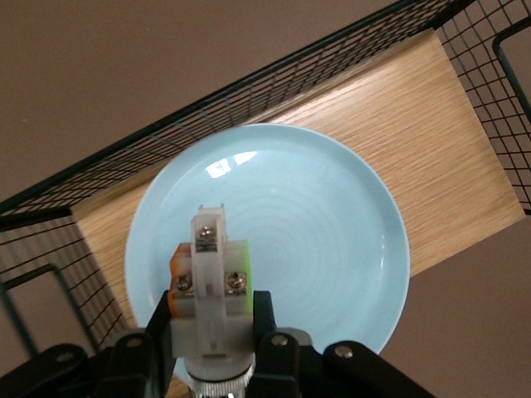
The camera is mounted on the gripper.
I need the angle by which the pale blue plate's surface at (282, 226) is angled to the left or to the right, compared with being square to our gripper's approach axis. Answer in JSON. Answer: {"direction": "right", "degrees": 5}
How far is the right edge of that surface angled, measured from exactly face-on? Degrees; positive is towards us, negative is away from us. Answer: -11
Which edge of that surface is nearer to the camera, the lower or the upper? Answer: upper
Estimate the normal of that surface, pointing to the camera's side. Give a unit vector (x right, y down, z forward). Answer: x=0.14, y=0.10, z=-0.99
